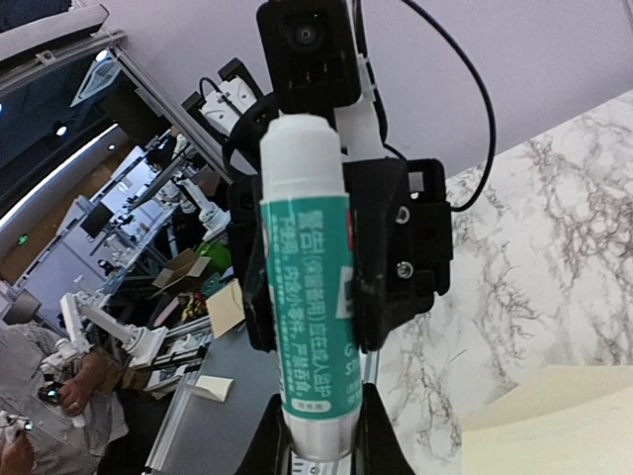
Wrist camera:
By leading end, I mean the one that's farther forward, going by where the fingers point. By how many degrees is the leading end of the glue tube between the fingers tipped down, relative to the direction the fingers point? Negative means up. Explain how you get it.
Ends: upper (x=300, y=114); lower (x=324, y=462)
Axis, lower to upper (right, down, forward): x=-0.07, y=-1.00, z=0.01
Fingers: x=-0.03, y=-0.44, z=0.90
Result: -63

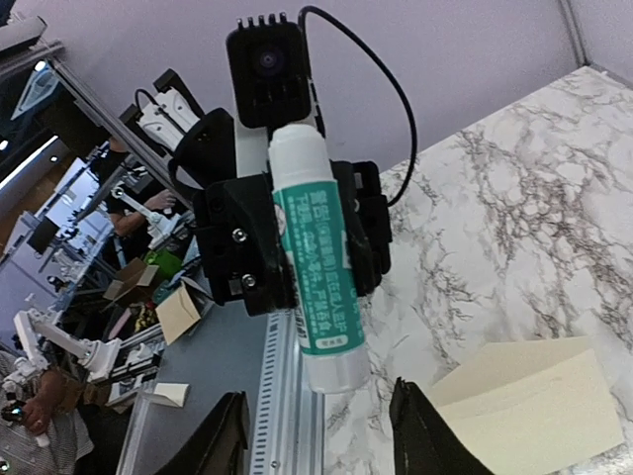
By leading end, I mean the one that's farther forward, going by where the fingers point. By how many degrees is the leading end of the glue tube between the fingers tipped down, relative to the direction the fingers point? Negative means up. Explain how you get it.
Ends: upper (x=293, y=124); lower (x=342, y=392)
Axis, lower to upper (right, down, forward): x=-0.18, y=-0.98, z=0.03
Fingers: x=-0.03, y=-0.44, z=0.90
Result: -62

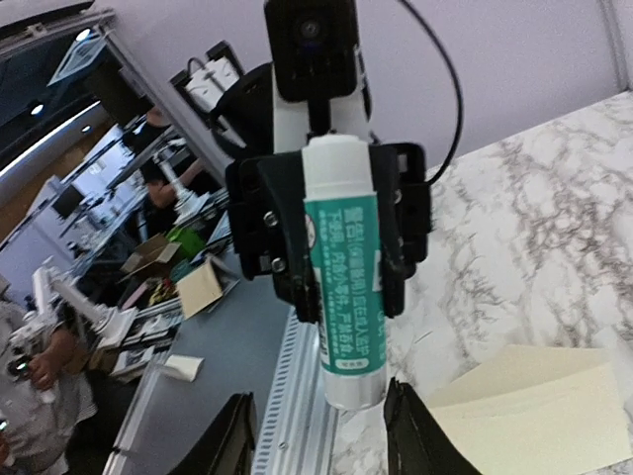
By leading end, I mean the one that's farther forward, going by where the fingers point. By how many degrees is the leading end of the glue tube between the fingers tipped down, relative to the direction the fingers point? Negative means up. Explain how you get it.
Ends: upper (x=331, y=134); lower (x=357, y=410)
Axis, lower to upper (right, down, forward): x=-0.11, y=-0.99, z=-0.11
Fingers: x=-0.03, y=-0.44, z=0.90
Result: -70

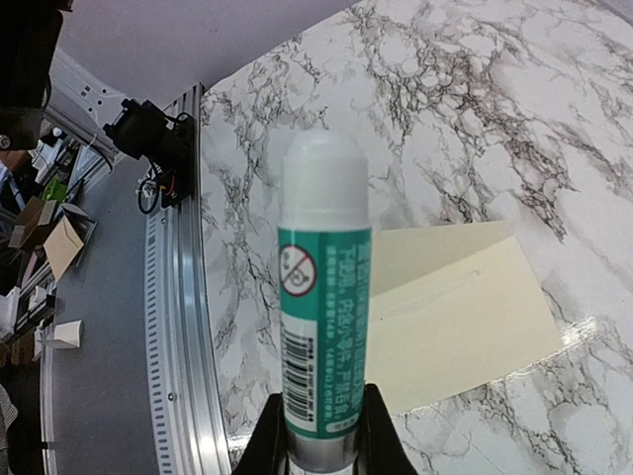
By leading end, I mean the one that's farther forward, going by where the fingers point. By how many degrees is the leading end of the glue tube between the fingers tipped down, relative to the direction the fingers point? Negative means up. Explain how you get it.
Ends: upper (x=326, y=131); lower (x=320, y=472)
Axis, lower to upper (right, down, forward): x=0.01, y=-0.99, z=-0.15
Fingers: x=-0.03, y=-0.44, z=0.90
Result: -72

